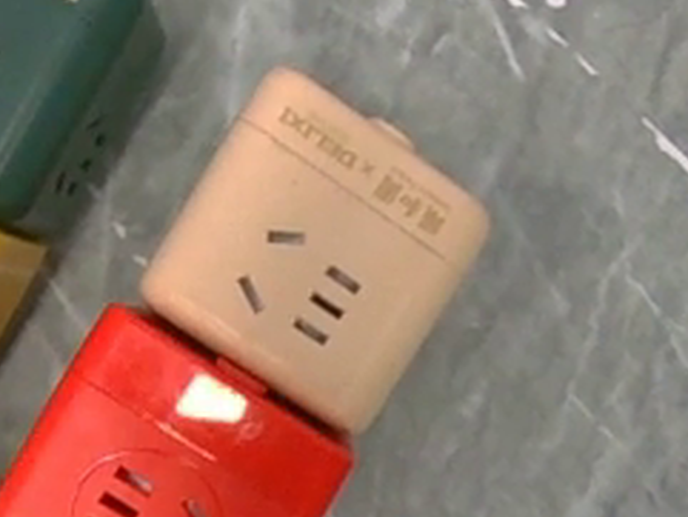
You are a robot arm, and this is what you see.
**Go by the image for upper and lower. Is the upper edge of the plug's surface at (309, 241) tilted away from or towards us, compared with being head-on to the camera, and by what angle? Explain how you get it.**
Normal (right, down, forward): [0.04, -0.09, -1.00]
Result: away by 6°

